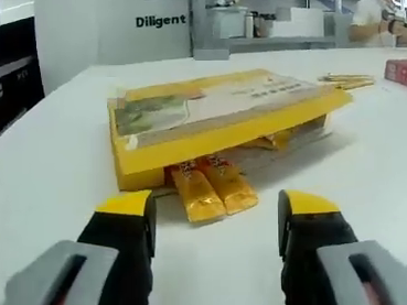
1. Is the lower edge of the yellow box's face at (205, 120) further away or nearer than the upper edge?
nearer
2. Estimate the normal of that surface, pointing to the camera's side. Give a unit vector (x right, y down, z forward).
(-0.09, -0.86, -0.51)
